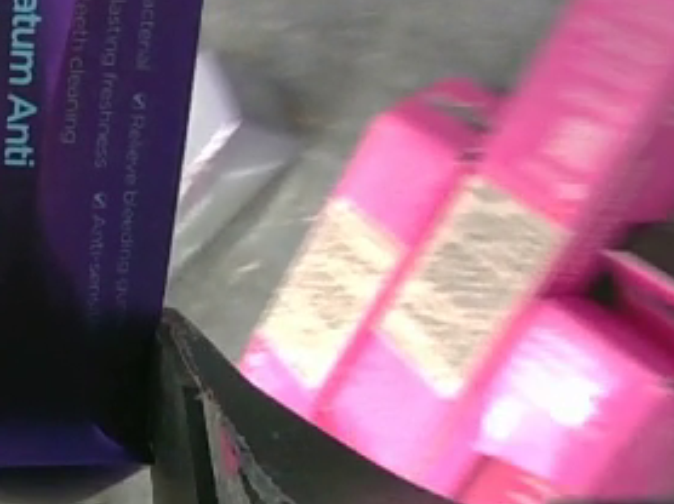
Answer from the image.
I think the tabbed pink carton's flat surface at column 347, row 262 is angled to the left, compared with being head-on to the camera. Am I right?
Yes.
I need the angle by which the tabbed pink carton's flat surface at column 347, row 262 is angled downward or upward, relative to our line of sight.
Upward by 14 deg.
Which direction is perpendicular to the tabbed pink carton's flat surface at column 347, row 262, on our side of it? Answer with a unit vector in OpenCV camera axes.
x=-0.68, y=-0.19, z=-0.71
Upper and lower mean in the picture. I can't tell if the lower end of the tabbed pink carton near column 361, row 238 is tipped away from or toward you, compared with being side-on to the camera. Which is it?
Away from me.
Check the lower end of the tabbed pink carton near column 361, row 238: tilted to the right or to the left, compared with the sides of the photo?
To the left.
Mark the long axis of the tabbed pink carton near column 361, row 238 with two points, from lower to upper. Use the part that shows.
column 265, row 393 and column 460, row 75
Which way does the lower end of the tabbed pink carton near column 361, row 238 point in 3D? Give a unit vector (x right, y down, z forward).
x=-0.49, y=0.84, z=0.22
